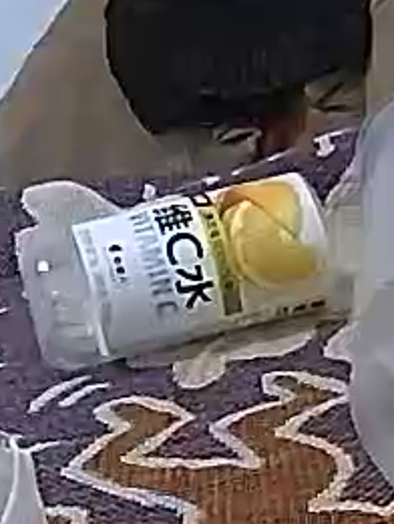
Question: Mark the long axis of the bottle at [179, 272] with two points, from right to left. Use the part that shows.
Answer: [330, 236] and [29, 311]

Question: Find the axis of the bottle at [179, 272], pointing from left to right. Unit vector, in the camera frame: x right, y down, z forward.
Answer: x=0.97, y=-0.24, z=0.09

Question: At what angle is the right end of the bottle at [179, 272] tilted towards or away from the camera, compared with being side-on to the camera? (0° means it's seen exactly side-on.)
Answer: 4° away

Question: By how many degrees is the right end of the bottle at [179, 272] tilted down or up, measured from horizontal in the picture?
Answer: 14° up

